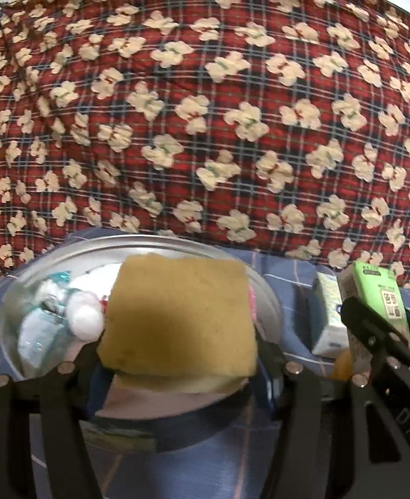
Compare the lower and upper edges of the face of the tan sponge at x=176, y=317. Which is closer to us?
lower

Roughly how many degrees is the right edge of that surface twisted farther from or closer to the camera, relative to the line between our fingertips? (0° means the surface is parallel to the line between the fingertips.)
2 deg farther

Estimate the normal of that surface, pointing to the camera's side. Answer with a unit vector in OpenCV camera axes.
[0.12, -0.68, -0.72]

